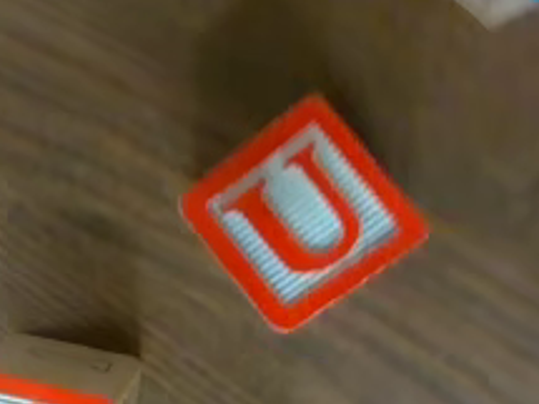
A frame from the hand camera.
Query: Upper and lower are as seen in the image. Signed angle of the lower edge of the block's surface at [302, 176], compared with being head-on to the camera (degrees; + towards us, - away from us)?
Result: -1
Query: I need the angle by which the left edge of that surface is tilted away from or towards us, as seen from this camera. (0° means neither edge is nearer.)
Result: 0 deg
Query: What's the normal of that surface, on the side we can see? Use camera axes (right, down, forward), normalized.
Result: [-0.04, 0.05, -1.00]
